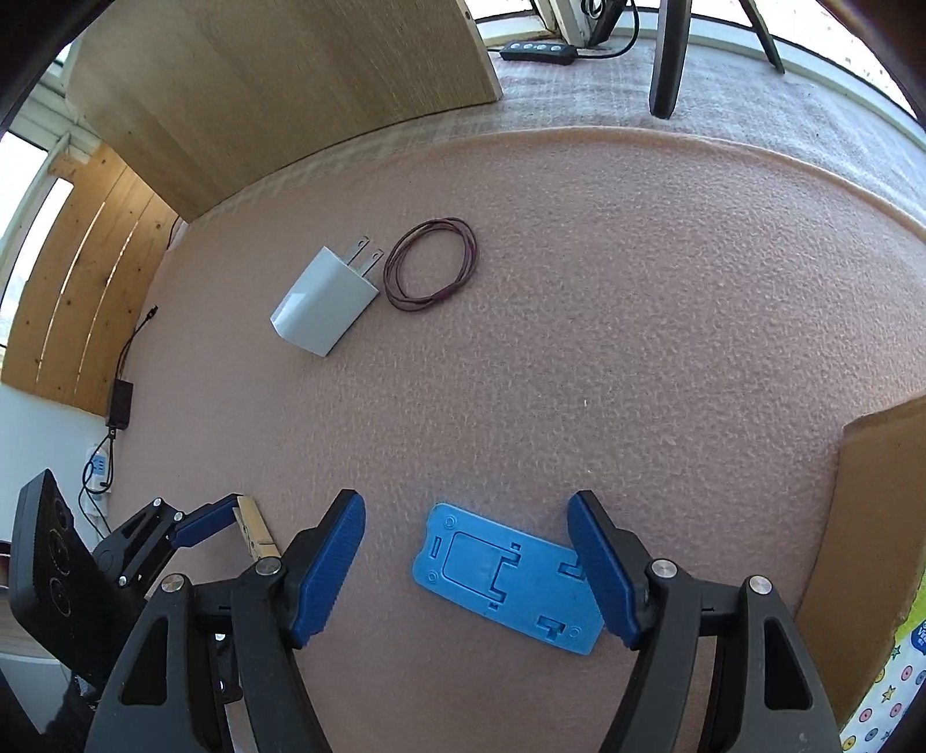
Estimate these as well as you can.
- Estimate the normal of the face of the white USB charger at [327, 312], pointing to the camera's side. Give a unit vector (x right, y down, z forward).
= (0.62, 0.63, -0.47)
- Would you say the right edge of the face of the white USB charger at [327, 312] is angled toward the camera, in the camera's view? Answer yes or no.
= No
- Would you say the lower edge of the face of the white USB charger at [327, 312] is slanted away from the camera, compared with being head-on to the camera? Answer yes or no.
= Yes
